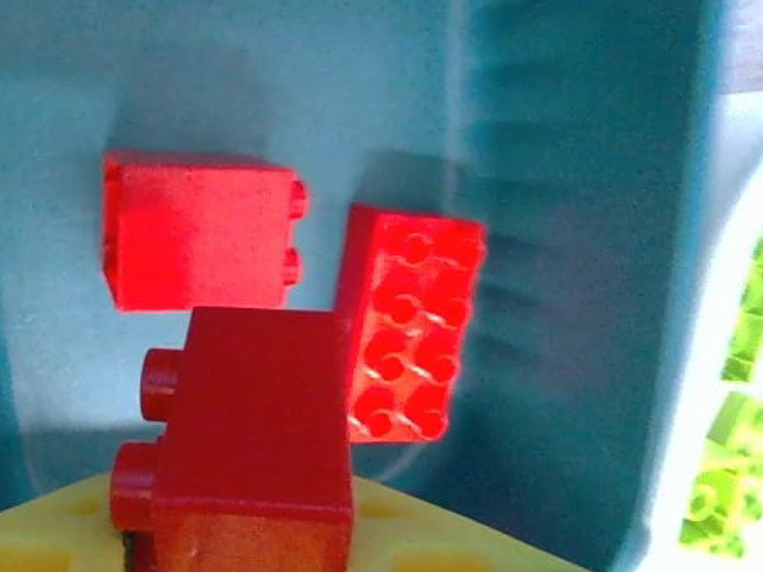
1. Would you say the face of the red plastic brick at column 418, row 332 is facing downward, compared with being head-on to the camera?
Yes.
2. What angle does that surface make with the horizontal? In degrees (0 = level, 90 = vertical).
4°.
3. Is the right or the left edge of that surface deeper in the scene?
The right edge.
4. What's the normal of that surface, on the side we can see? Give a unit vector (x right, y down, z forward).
[0.43, 0.23, -0.87]
